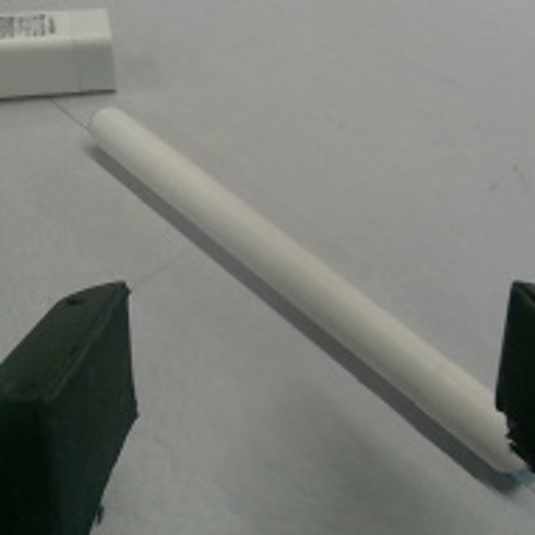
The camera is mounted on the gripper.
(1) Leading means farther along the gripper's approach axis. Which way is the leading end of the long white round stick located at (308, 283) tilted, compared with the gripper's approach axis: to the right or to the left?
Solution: Left
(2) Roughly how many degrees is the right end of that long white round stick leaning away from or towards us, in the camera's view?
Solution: Towards by 24 degrees
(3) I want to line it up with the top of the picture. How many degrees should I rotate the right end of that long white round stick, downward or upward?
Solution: Turn it up by 38 degrees
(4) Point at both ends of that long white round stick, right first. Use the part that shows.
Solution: (532, 456) and (93, 118)
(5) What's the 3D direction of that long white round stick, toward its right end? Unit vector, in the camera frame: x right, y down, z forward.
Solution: [0.72, 0.57, -0.40]
